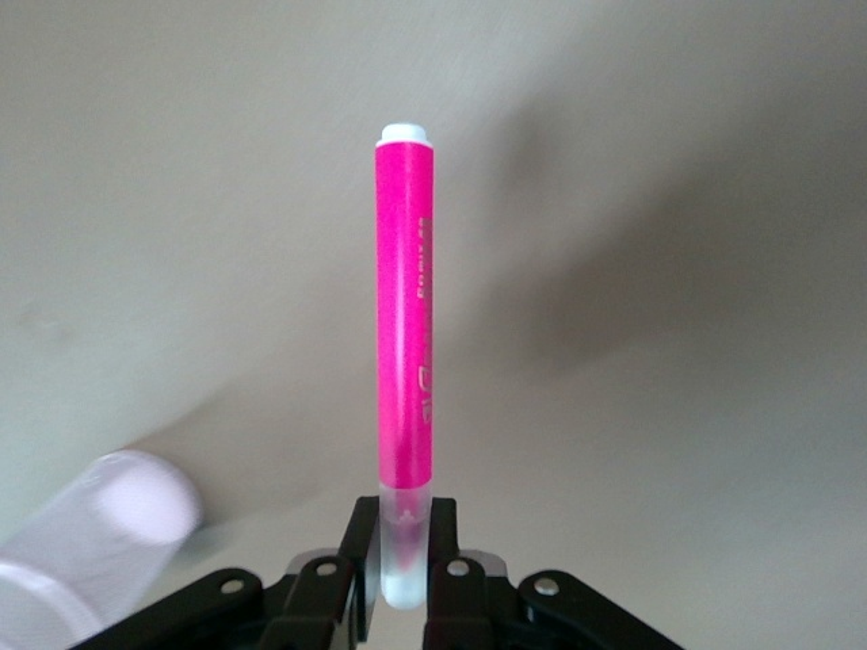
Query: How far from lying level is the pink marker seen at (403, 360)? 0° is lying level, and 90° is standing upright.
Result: 13°
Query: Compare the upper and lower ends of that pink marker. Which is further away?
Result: The lower end
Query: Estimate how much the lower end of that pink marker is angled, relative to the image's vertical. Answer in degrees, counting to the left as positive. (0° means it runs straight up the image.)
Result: 0
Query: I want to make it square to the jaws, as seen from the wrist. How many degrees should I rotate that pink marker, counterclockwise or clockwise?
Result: Turn it counterclockwise by 2°
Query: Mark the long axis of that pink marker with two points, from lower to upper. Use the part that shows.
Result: (404, 607) and (402, 124)
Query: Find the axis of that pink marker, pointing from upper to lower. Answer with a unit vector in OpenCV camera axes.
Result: x=-0.01, y=0.98, z=0.22
